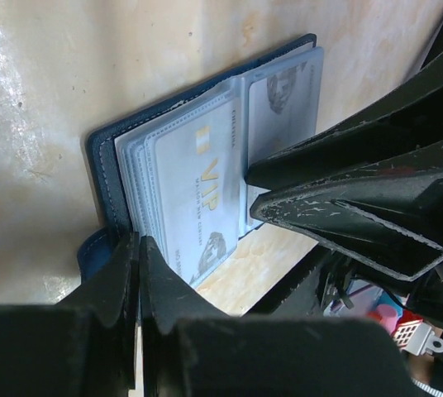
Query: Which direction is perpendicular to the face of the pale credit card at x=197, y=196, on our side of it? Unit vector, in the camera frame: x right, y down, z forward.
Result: [0.81, 0.30, -0.50]
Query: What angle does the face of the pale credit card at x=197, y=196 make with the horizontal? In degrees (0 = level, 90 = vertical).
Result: 2°.
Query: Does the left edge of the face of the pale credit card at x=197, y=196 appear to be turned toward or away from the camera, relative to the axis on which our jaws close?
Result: Toward.
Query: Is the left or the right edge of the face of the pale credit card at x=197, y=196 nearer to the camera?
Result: Left.
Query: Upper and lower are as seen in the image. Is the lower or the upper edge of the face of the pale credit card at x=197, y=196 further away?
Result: Lower.
